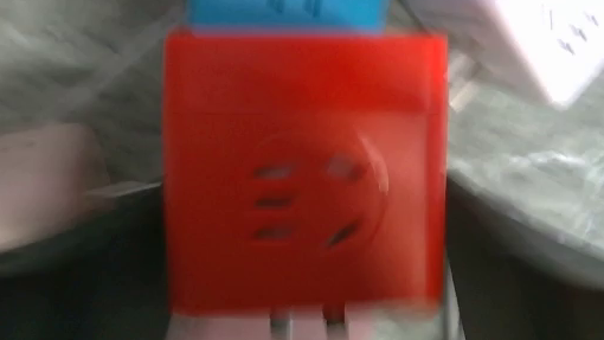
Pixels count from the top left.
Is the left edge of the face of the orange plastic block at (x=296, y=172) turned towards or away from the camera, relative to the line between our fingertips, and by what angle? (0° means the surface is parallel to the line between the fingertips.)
6° towards

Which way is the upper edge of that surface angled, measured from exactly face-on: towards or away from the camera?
towards

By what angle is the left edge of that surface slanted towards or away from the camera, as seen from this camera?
1° towards

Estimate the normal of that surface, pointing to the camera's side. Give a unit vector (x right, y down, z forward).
[0.02, 0.19, -0.98]

